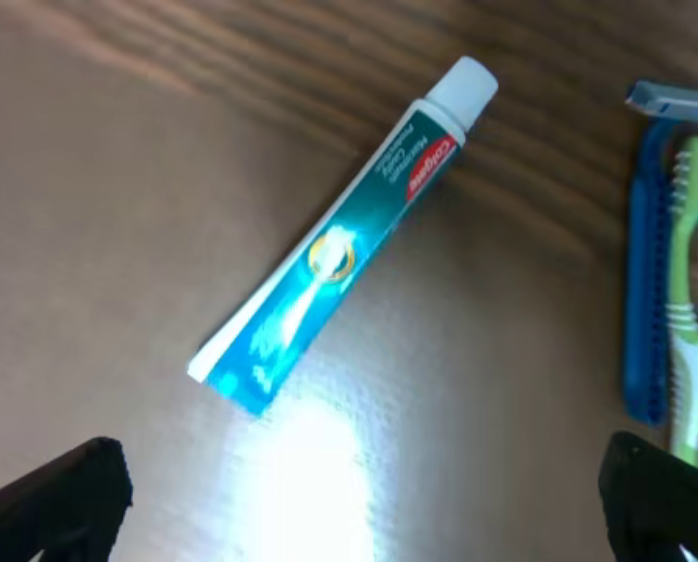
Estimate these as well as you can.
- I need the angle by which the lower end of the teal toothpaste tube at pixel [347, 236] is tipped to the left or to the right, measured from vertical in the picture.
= 39° left
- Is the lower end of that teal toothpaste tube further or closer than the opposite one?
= Further
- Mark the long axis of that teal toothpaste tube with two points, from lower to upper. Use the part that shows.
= [217, 397] and [485, 67]
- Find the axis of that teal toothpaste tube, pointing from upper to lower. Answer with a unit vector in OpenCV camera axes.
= x=-0.62, y=0.75, z=0.22
